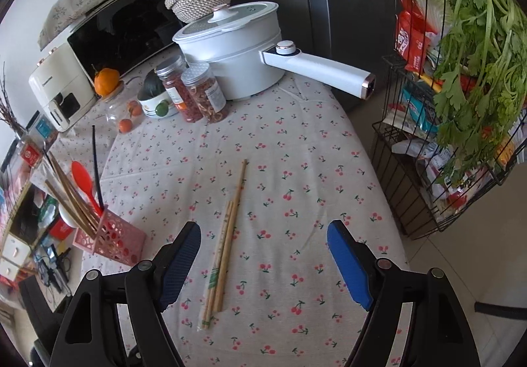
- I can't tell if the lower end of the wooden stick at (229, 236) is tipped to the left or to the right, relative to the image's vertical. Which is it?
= to the left
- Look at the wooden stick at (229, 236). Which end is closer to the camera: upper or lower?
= the lower end
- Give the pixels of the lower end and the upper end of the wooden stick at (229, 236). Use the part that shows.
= (216, 312) and (245, 159)
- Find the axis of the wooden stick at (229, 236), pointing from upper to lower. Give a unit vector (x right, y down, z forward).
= (-0.13, 0.86, -0.50)
